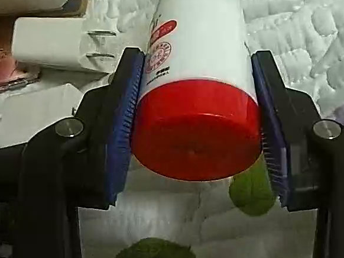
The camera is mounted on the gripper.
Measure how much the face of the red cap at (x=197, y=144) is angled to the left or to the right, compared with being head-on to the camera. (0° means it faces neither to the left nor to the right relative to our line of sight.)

3° to the left

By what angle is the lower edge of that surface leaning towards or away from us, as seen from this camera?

54° away from us

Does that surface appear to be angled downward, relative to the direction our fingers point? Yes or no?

Yes

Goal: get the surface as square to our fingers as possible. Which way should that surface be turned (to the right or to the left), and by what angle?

Turn it 2° to the right

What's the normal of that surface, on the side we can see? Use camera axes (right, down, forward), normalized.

(-0.08, 0.78, -0.62)

